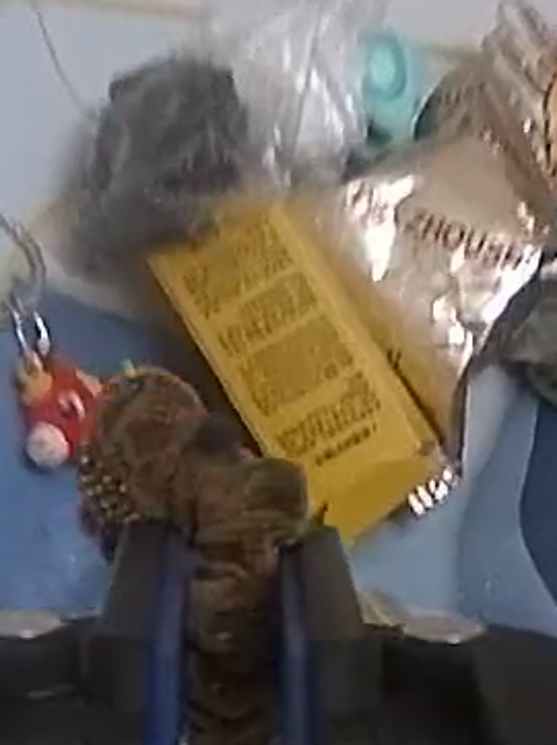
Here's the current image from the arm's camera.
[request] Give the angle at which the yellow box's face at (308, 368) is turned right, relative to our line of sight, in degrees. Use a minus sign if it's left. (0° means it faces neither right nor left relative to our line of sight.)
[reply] -10
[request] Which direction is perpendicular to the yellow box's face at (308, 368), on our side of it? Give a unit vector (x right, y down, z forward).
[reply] [-0.19, -0.02, -0.98]
